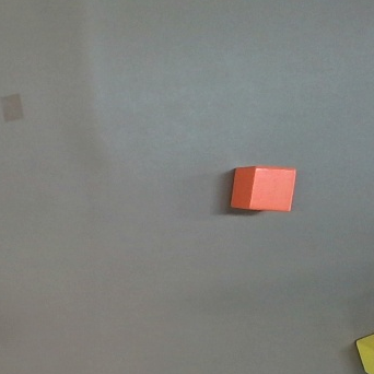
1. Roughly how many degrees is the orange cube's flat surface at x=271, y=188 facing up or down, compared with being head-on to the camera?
0 degrees.
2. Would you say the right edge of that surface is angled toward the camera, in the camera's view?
No.
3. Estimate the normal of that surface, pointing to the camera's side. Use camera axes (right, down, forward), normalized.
[0.35, -0.02, -0.94]
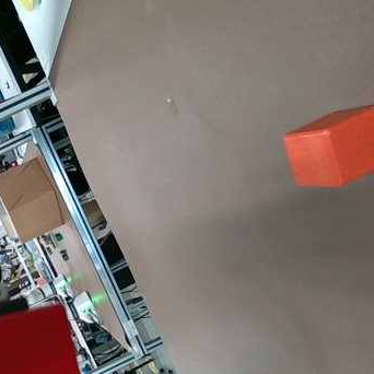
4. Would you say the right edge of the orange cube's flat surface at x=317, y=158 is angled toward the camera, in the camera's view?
Yes.
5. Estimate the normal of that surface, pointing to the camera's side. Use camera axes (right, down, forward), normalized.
[-0.77, 0.43, -0.46]
